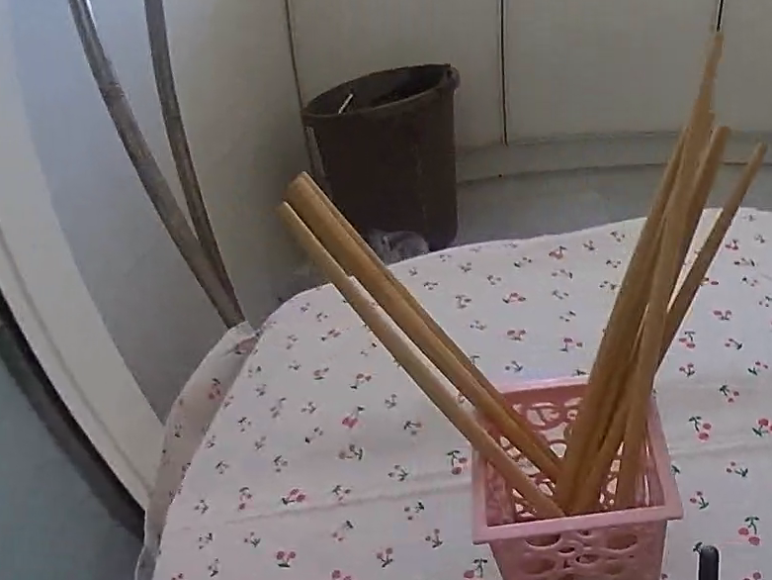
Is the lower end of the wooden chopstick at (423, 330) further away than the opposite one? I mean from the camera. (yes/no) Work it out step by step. Ends: lower (563, 475); upper (291, 182)
Axis, upper to lower (right, down, forward): x=0.66, y=0.70, z=0.27
Result: yes
